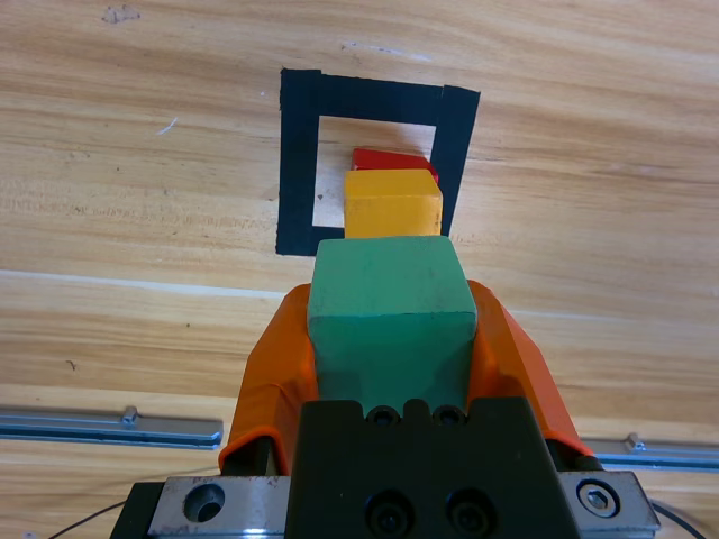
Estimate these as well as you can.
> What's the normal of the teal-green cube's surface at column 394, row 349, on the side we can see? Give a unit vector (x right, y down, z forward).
[-0.01, 0.49, -0.87]
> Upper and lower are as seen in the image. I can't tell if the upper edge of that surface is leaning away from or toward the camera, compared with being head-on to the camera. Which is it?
Toward.
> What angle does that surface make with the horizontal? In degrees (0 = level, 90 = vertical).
3°.
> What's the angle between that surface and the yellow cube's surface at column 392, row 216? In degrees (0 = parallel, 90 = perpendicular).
5°.
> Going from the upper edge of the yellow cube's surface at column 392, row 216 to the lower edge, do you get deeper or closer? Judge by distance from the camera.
Deeper.
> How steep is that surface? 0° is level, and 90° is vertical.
4°.
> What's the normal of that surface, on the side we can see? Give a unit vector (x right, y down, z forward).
[-0.01, 0.41, -0.91]
